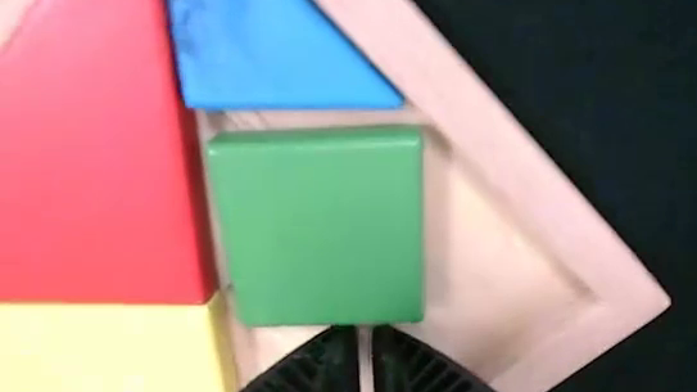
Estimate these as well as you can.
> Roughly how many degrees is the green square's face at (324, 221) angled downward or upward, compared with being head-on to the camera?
Down by 26°
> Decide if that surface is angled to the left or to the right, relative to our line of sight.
Left
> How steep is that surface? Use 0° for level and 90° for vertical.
3°
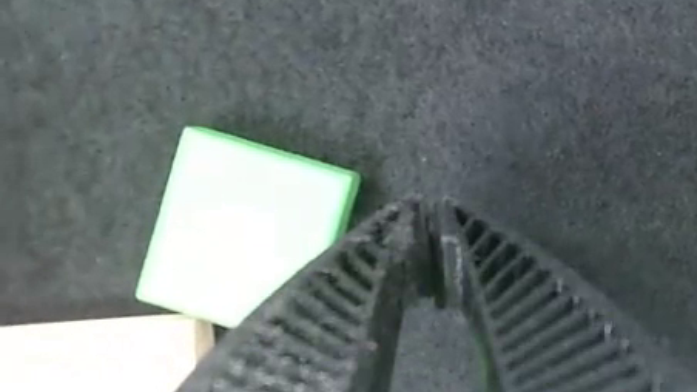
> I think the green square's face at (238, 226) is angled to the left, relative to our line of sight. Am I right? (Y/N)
Y
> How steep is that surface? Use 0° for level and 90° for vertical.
0°
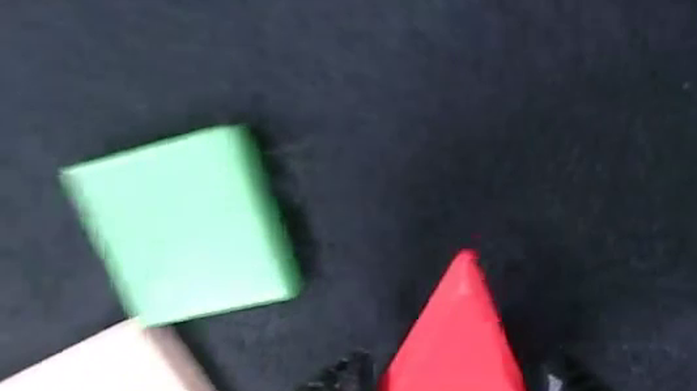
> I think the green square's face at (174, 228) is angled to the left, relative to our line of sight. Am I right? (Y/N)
Y
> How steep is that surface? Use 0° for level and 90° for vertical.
1°
